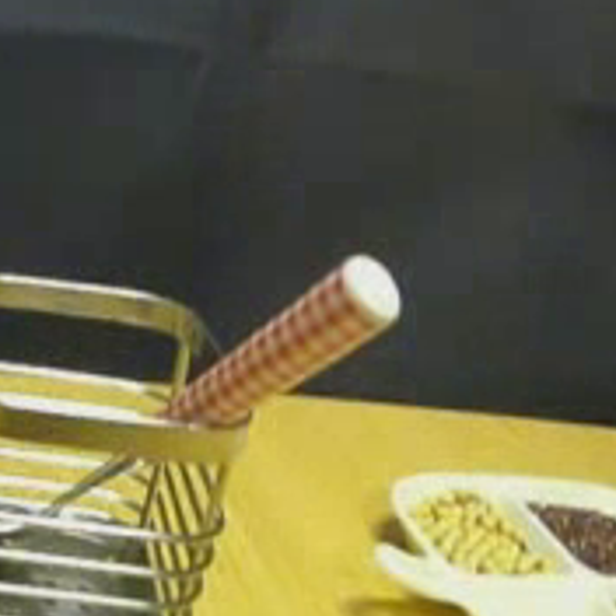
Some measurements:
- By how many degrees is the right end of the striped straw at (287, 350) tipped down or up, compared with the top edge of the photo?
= 34° up.
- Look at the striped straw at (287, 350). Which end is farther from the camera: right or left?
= Left.
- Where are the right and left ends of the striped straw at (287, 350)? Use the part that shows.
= (392, 278) and (177, 422)
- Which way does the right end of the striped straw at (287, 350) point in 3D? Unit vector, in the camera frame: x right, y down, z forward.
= x=0.59, y=-0.44, z=-0.68
